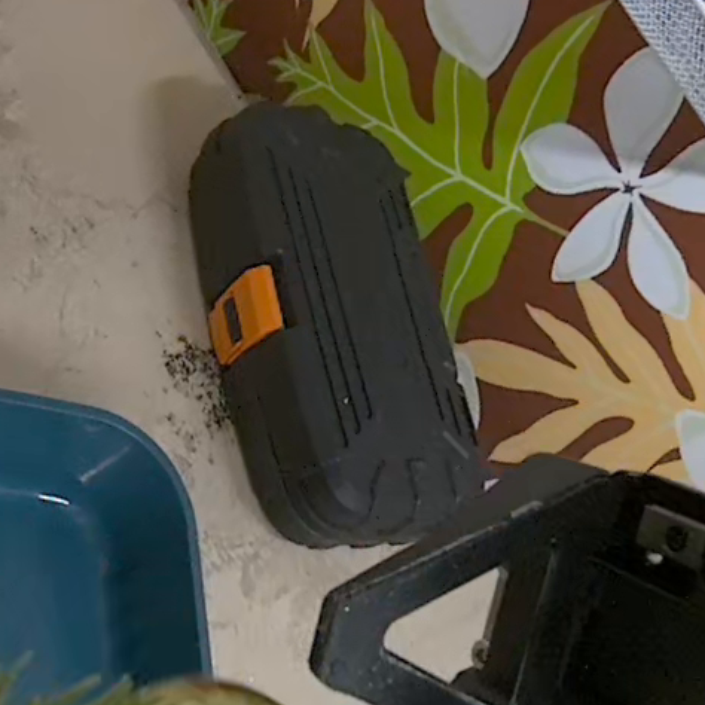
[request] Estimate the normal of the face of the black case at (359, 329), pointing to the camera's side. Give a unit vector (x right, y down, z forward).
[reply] [0.62, -0.42, -0.66]
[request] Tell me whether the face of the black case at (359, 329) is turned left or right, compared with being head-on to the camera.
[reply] right
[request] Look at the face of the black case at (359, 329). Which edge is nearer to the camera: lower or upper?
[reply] lower
